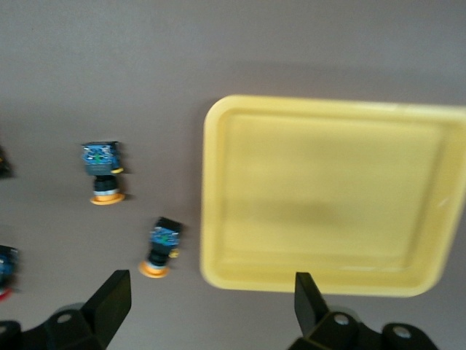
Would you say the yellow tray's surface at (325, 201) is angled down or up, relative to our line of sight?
Down
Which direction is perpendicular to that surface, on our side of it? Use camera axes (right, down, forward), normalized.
[-0.01, 0.30, -0.95]
